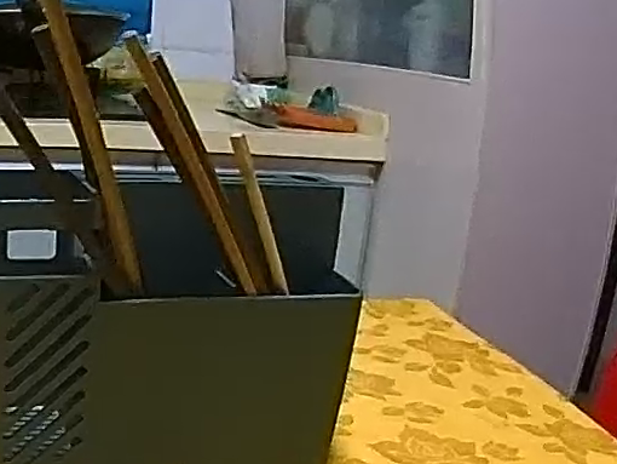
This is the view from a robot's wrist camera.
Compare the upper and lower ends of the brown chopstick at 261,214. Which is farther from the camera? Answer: the lower end
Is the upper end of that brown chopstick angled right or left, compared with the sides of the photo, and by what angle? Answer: 16 degrees left
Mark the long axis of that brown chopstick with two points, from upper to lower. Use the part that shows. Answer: 236,134 and 283,295
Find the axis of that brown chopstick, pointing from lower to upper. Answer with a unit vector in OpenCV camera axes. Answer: (-0.21, -0.83, -0.52)
